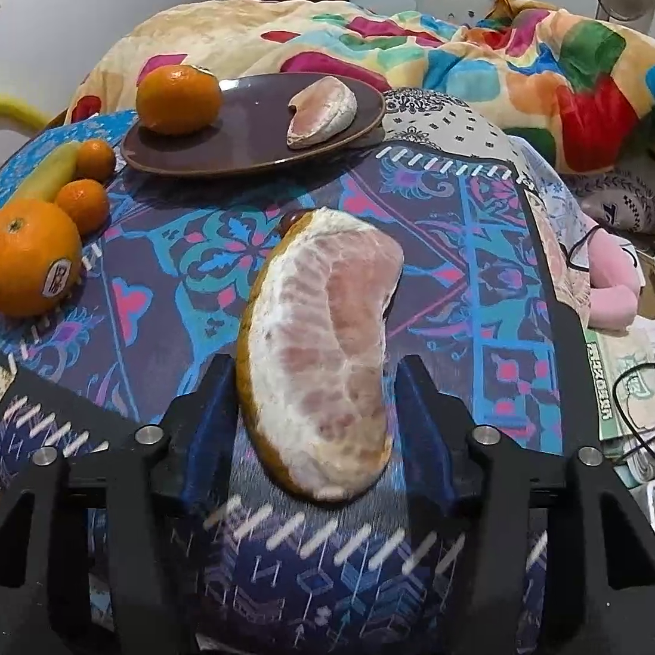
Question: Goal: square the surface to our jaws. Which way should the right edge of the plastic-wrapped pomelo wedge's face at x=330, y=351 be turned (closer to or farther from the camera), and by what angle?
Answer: turn it 21 degrees closer to the camera

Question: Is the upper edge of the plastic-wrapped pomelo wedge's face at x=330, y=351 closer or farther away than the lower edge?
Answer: farther away

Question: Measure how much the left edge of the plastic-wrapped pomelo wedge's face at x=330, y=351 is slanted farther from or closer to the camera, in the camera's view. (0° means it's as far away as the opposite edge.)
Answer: 25 degrees closer to the camera

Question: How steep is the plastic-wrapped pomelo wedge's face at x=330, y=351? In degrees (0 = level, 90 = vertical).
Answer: 25 degrees

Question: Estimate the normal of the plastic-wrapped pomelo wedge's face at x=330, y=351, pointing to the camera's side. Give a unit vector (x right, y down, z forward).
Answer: (0.39, -0.41, -0.82)

